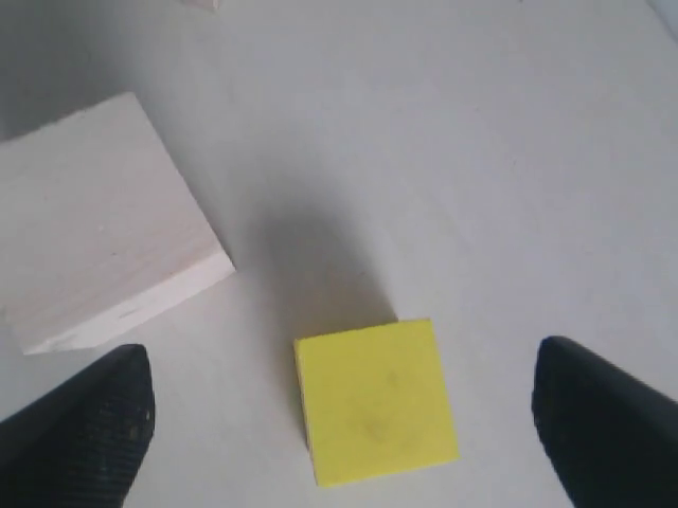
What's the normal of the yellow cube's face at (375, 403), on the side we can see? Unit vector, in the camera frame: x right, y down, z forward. [0.11, -0.17, -0.98]
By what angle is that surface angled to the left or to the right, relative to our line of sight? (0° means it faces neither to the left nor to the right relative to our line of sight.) 10 degrees right
